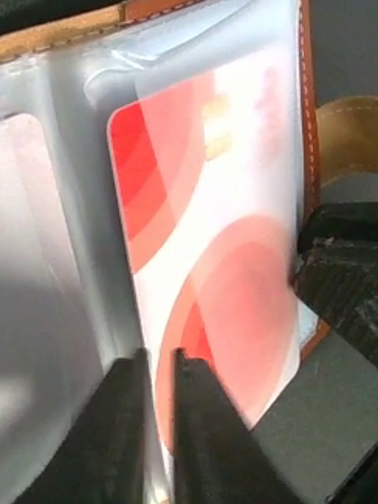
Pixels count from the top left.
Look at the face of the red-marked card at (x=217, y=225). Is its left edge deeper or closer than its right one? closer
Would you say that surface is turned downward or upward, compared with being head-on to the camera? down
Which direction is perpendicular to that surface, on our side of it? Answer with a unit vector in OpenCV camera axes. x=0.77, y=0.23, z=-0.59
